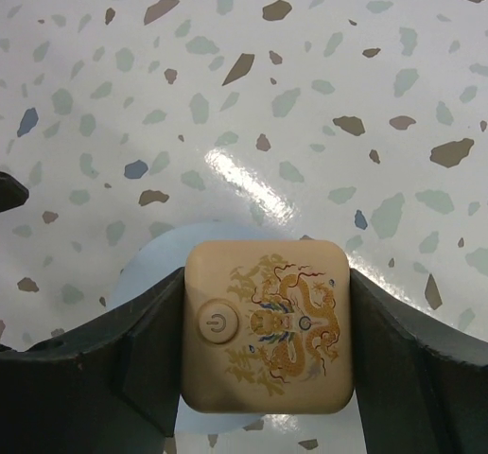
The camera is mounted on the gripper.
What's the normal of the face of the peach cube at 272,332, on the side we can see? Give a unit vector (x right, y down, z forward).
[-0.10, -0.22, -0.97]
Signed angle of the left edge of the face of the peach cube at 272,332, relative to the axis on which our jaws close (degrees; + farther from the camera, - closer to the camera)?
1
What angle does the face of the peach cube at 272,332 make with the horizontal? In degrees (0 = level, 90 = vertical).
7 degrees
